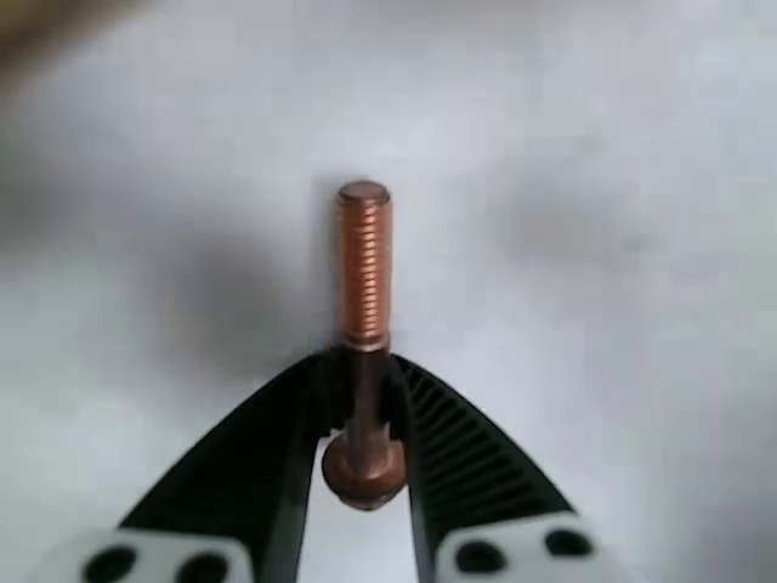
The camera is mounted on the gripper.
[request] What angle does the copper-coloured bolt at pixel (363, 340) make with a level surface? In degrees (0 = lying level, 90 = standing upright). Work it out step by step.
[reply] Ends: upper (361, 181); lower (366, 509)
Axis, lower to upper (right, down, forward): [0.00, -0.92, -0.40]
Up: [0.08, 0.61, -0.79]
Result: 14°
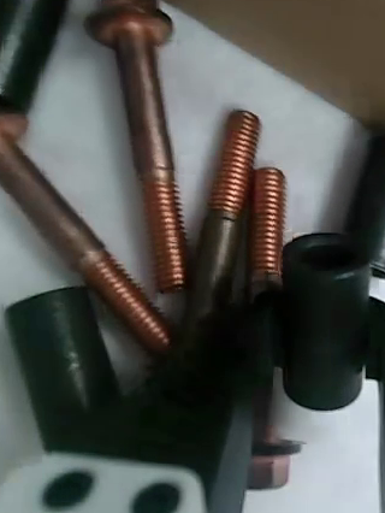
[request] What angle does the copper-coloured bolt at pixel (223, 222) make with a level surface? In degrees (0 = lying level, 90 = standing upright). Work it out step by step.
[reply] Ends: upper (246, 111); lower (200, 335)
Axis, lower to upper (right, down, forward): [0.20, -0.96, 0.19]
Up: [-0.11, -0.10, -0.99]
Result: 7°
